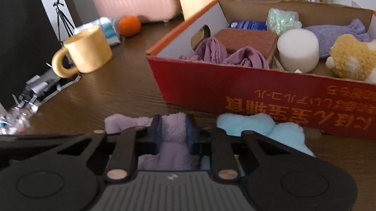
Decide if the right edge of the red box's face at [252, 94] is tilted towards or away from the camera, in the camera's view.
towards
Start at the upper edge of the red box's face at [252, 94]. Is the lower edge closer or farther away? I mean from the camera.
farther away
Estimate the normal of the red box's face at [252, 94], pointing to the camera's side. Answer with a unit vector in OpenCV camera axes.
(-0.45, 0.71, -0.54)
